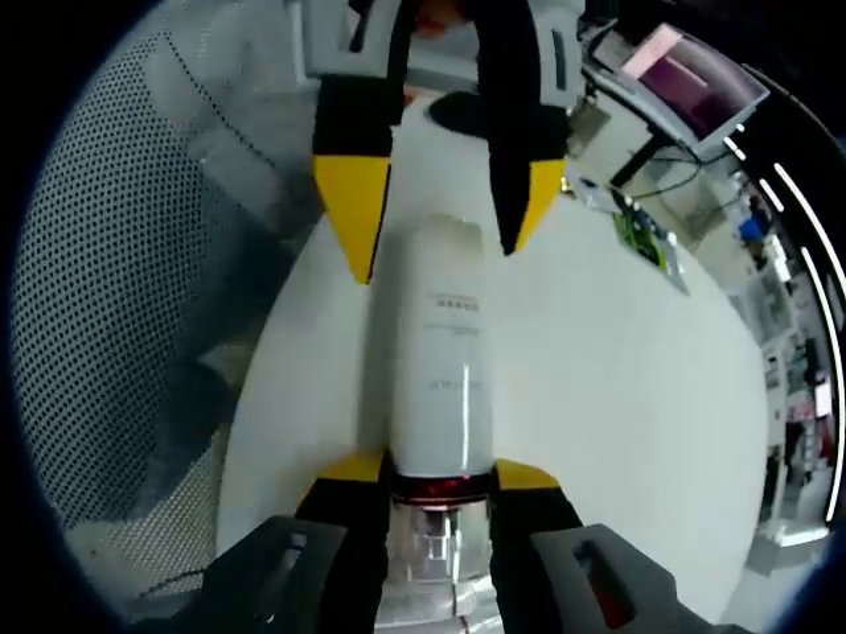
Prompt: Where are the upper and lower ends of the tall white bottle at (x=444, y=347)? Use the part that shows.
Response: (x=446, y=215) and (x=441, y=478)

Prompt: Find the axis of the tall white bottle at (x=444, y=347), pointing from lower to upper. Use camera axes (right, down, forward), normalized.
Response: (0.04, -0.93, 0.38)

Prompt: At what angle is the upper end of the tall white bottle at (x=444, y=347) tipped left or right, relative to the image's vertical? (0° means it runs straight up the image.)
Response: 1 degree right

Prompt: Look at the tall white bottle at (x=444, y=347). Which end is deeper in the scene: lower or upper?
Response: The upper end

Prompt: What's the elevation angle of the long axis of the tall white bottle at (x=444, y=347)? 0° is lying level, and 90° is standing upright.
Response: 1 degree

